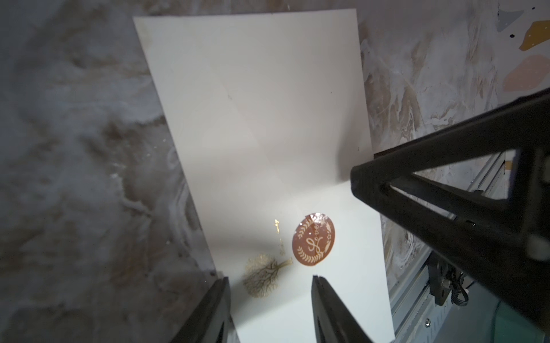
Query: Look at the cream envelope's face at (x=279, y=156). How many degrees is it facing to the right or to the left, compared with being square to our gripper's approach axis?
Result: 33° to the right
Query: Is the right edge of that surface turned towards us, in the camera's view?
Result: No
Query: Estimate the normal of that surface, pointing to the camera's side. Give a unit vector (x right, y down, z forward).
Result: x=0.53, y=0.05, z=-0.85
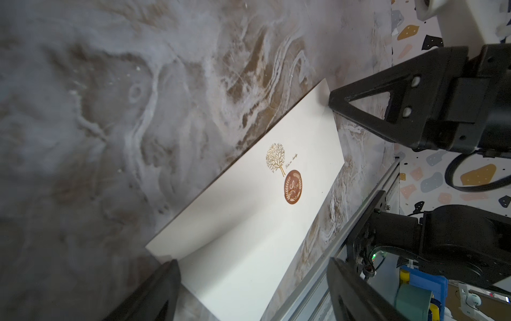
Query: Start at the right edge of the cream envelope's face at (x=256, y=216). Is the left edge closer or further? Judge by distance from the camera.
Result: Closer
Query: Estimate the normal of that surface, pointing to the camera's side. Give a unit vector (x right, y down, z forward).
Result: x=0.68, y=0.01, z=-0.73
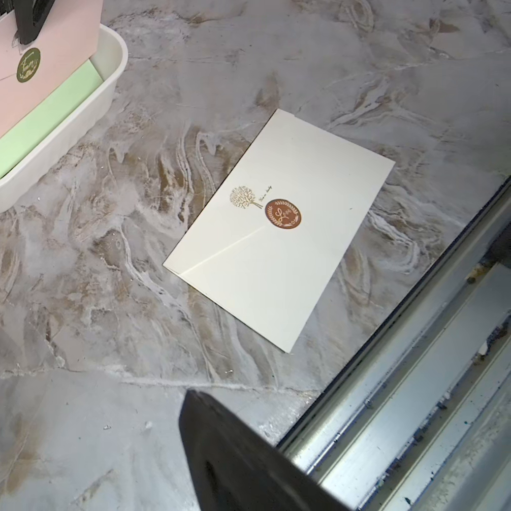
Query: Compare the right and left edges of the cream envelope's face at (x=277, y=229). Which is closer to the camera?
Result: The left edge
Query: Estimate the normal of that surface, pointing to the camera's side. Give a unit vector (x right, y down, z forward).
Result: x=0.42, y=-0.38, z=-0.82
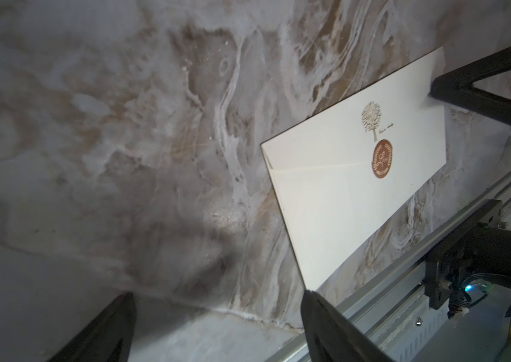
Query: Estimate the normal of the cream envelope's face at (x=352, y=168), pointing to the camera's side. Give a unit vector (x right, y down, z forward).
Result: x=0.57, y=0.09, z=-0.81
